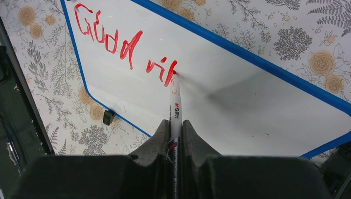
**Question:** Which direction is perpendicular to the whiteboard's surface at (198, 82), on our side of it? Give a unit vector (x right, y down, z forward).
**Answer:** x=-0.50, y=0.60, z=-0.62

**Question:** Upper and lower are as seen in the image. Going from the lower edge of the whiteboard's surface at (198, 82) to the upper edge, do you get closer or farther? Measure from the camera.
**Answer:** closer

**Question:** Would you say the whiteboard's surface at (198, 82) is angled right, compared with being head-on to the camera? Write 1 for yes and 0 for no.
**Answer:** 0

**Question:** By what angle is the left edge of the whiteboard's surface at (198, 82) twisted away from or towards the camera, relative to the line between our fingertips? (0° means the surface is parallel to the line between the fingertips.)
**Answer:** away by 30°

